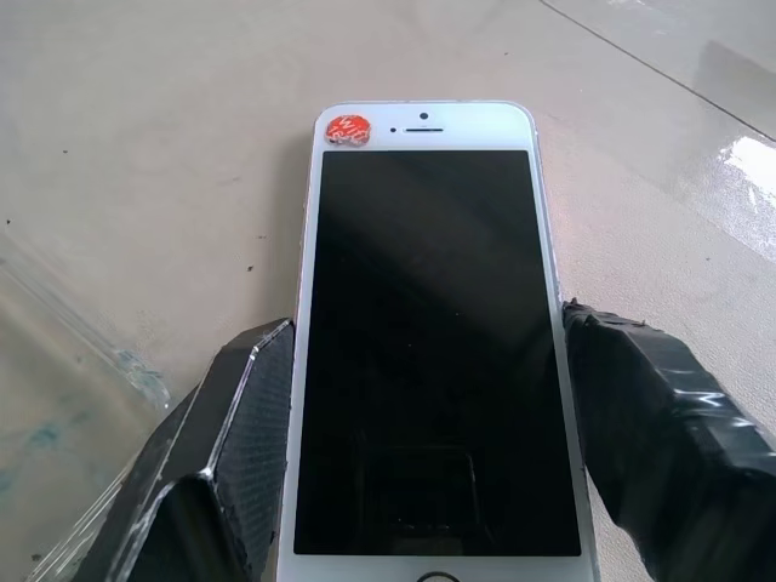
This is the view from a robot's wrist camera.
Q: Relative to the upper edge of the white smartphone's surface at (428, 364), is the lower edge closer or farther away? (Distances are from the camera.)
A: Closer
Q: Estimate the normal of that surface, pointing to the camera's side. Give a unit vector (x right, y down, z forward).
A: x=-0.01, y=-0.46, z=-0.89
